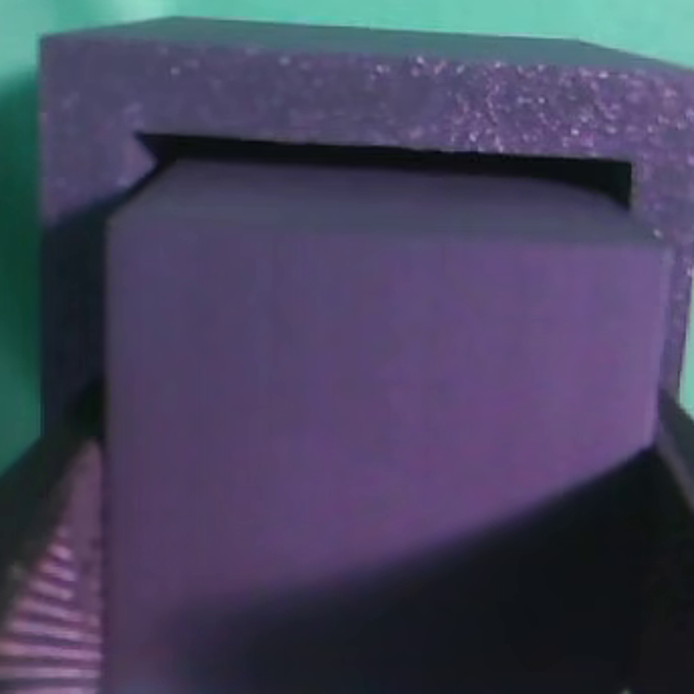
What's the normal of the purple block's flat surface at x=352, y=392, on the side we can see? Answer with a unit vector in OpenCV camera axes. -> (-0.01, 0.30, -0.95)
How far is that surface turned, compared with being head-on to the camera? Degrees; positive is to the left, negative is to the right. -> 0
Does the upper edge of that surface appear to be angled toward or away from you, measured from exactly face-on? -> toward
